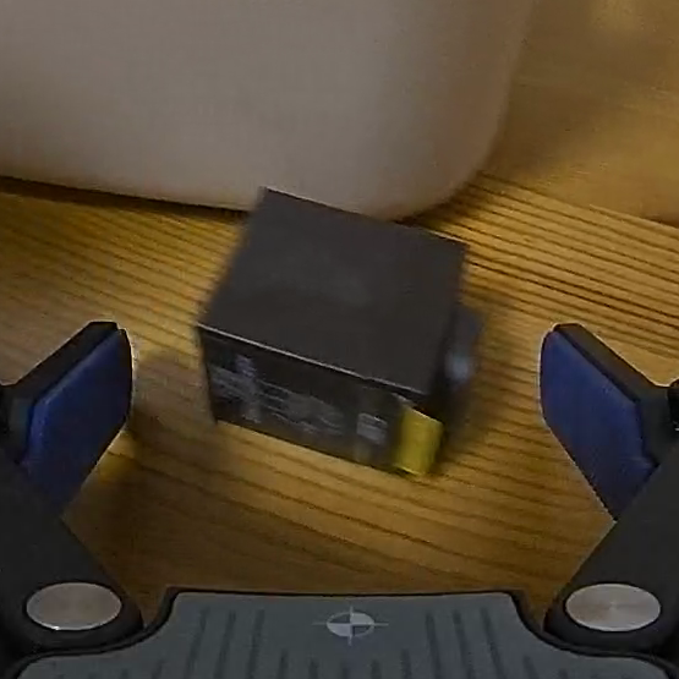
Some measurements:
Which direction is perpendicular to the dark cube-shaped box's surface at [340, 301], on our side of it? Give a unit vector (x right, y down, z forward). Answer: [-0.06, -0.60, -0.80]
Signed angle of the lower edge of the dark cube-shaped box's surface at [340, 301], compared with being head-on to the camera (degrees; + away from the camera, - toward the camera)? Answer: -39
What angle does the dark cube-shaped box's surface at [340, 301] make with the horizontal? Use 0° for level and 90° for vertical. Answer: 7 deg
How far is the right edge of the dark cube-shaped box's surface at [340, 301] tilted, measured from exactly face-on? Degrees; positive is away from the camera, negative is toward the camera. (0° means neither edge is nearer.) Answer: -4
